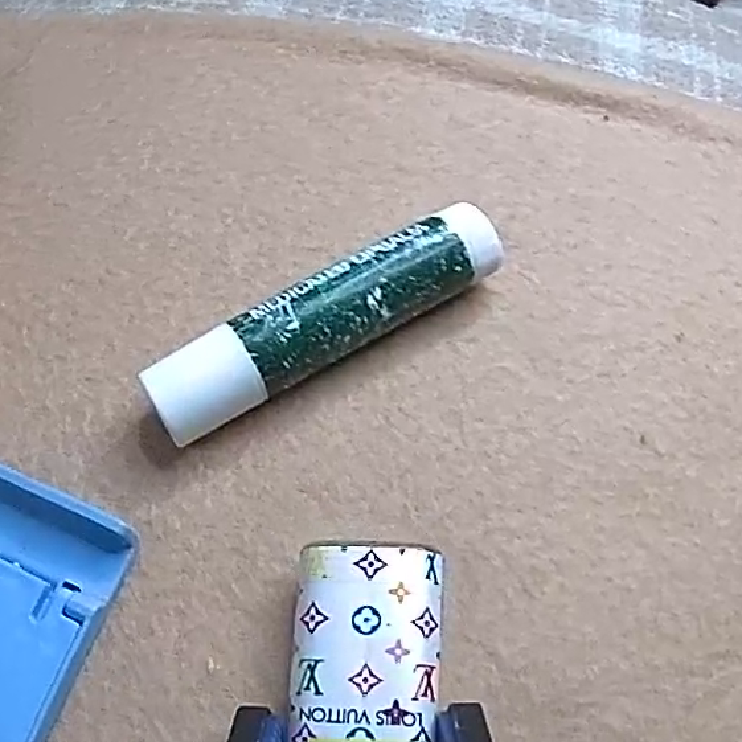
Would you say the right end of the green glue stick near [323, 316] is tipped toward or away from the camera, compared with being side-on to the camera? Away
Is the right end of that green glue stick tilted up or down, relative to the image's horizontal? Up
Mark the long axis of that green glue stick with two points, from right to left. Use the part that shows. [494, 227] and [156, 412]
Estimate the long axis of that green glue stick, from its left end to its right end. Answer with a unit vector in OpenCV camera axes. x=0.84, y=-0.48, z=0.26
